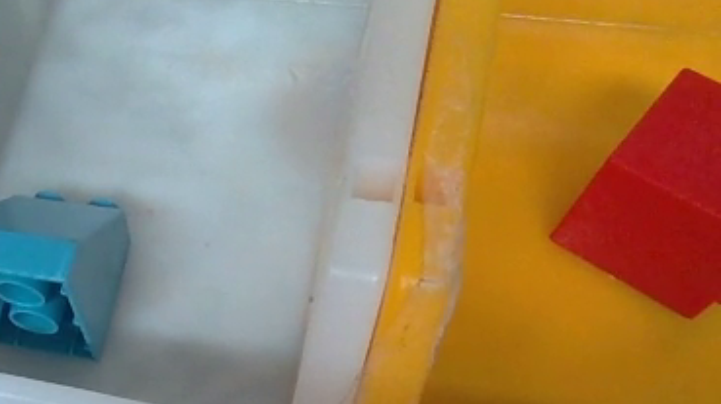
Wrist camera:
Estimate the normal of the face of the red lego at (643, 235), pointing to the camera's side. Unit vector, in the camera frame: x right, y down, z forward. [-0.51, 0.64, -0.58]
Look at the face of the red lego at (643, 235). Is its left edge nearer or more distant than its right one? More distant
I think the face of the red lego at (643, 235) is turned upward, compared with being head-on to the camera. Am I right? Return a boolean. False
